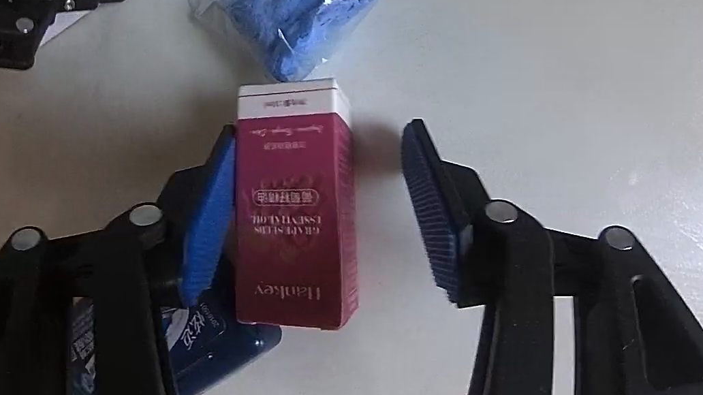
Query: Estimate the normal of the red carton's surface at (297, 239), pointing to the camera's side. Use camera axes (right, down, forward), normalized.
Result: (-0.17, -0.04, -0.99)
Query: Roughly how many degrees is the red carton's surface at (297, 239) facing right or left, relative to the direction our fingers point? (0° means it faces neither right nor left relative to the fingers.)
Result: 18° left
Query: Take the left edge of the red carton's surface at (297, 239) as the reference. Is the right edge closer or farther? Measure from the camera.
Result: Closer
